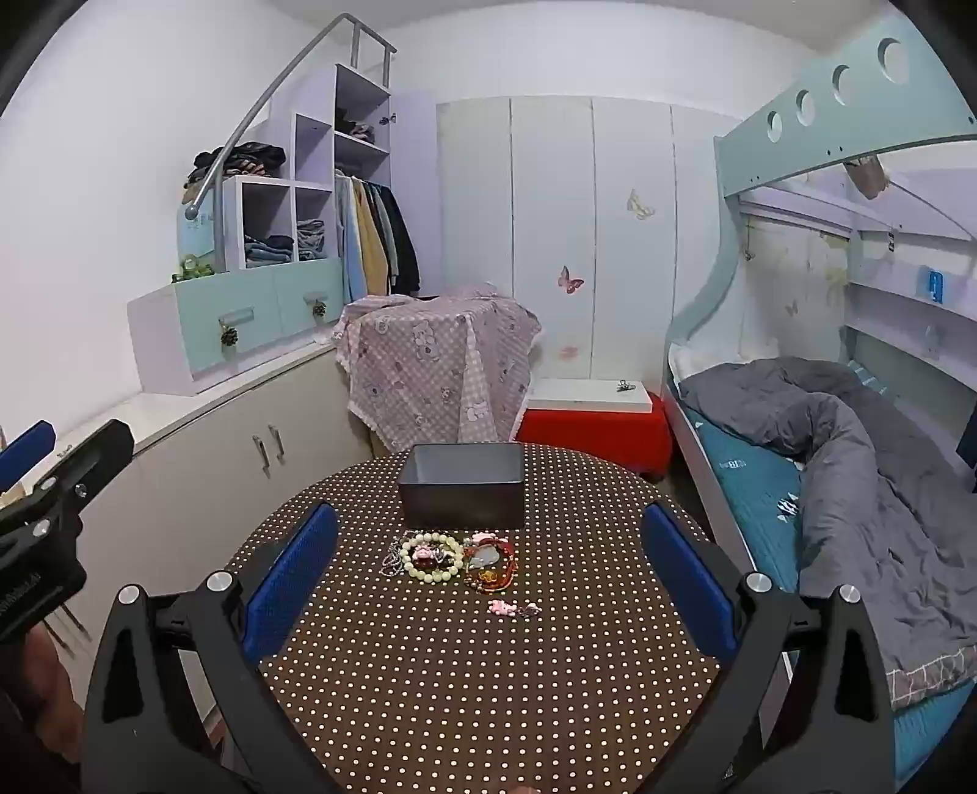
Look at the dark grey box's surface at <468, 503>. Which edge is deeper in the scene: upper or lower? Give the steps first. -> Normal (right, down, forward): (-0.05, 0.36, -0.93)
Result: The lower edge
